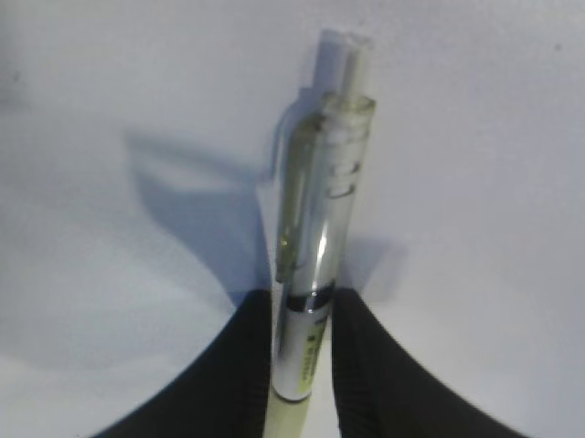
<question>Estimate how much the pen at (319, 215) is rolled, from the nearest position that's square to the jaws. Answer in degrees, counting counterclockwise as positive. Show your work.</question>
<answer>Ends: lower (285, 399); upper (353, 34)
Axis, upper to lower (right, down, forward): [-0.13, 0.86, 0.49]
Fingers: [0.01, -0.39, 0.92]
Result: -7</answer>
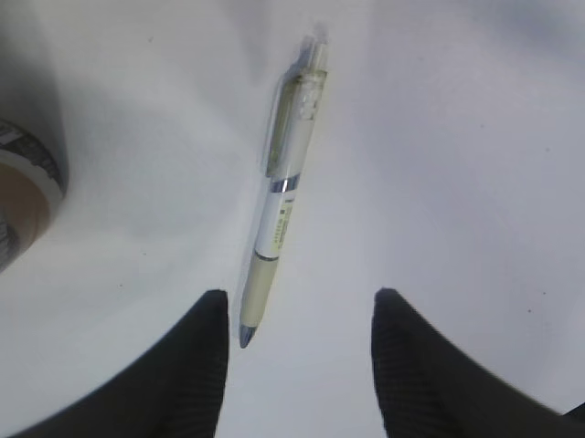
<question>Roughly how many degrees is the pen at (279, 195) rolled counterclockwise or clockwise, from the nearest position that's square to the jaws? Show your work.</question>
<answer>Ends: lower (245, 347); upper (313, 41)
Axis, upper to lower (right, down, forward): [-0.21, 0.89, 0.40]
Fingers: [0.01, -0.39, 0.92]
Result: Clockwise by 12°</answer>
